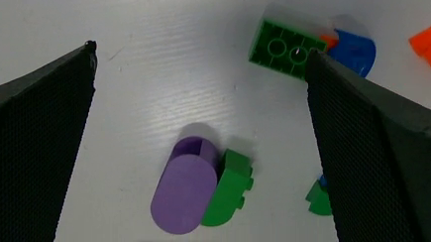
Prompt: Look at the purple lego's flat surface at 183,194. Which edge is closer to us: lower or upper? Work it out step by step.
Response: Normal (right, down, forward): x=-0.06, y=0.37, z=-0.93
Result: the upper edge

